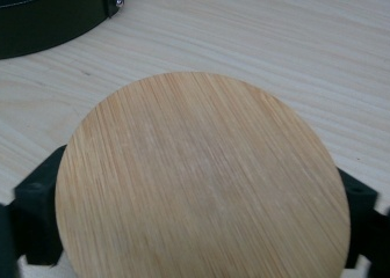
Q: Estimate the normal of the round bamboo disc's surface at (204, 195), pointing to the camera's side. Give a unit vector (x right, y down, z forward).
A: [0.13, -0.49, -0.86]
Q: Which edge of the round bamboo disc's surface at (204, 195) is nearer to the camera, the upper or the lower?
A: lower
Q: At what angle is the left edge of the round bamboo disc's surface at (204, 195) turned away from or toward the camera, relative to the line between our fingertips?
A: 1 deg away
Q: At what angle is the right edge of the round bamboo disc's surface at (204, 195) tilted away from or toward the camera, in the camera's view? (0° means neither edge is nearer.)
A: 10 deg away
